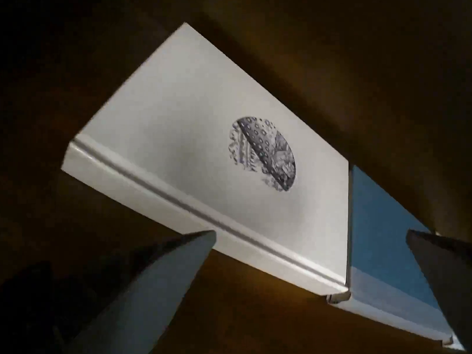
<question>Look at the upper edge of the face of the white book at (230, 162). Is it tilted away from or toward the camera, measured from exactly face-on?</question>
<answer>away</answer>
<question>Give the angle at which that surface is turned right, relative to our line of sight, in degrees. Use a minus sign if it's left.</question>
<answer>36</answer>
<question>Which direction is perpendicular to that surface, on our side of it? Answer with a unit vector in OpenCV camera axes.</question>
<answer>(0.55, -0.35, -0.76)</answer>
